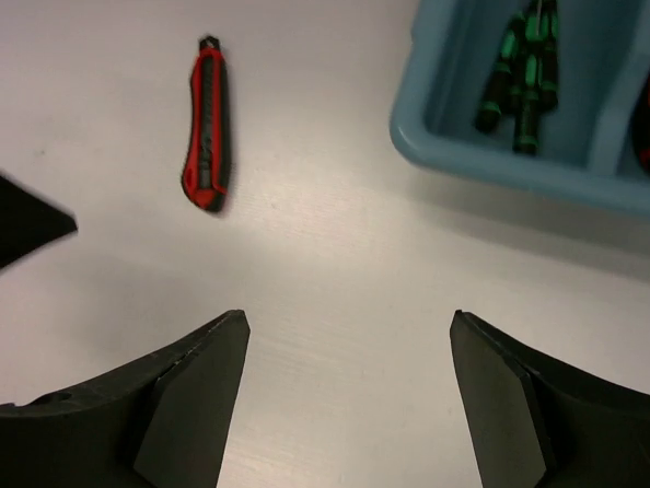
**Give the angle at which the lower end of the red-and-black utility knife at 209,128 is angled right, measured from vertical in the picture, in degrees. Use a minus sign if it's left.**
-2

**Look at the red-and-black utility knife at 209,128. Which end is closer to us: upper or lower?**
Lower.

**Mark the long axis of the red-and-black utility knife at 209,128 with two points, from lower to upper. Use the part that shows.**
207,211 and 212,36

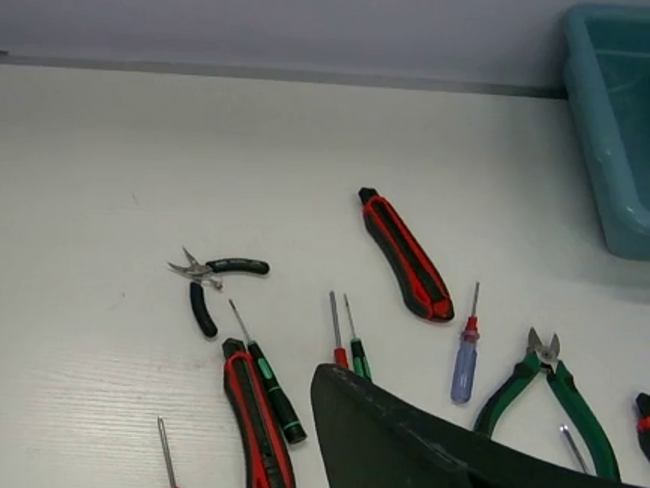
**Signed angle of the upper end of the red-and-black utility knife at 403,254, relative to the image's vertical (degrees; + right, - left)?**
-30

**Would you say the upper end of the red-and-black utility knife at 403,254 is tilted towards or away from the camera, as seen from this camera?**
Away.

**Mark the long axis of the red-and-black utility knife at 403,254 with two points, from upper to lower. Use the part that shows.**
364,187 and 443,323

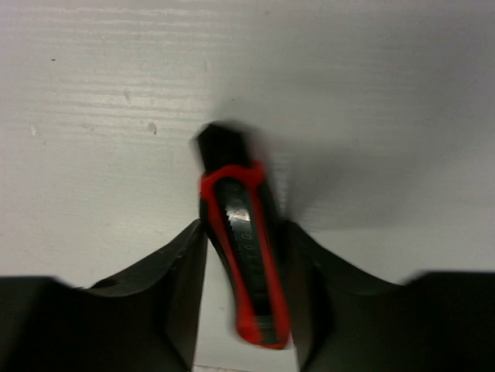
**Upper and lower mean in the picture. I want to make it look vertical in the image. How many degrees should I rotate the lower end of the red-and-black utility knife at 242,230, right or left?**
Turn it 13° left.

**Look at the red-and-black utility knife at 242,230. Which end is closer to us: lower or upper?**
Upper.

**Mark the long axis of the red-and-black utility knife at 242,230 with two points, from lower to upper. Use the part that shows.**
270,351 and 216,121

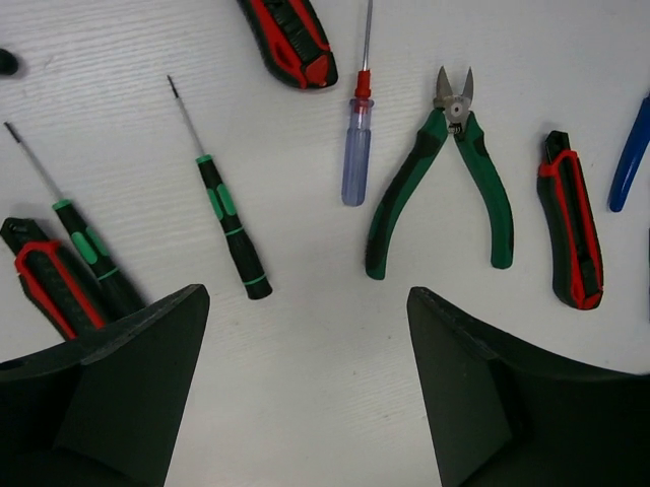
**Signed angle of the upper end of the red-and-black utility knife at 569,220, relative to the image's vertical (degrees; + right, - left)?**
-9

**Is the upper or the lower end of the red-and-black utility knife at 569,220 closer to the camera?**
Upper.

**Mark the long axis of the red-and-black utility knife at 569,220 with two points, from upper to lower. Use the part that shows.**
554,131 and 583,309

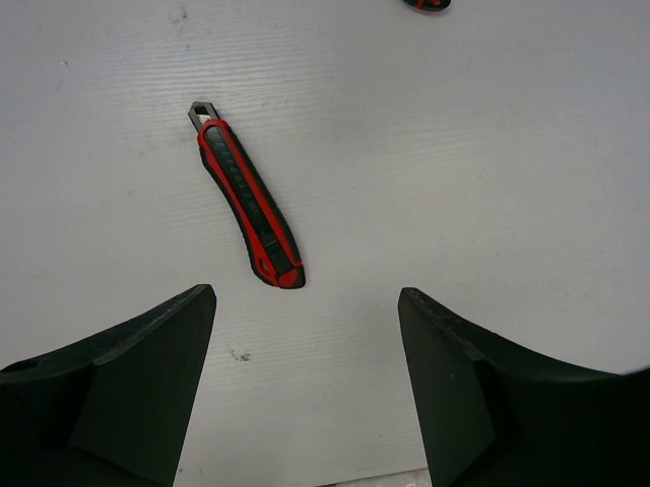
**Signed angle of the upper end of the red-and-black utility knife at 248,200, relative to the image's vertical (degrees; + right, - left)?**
-27

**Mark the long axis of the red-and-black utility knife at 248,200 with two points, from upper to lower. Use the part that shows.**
198,101 and 293,291

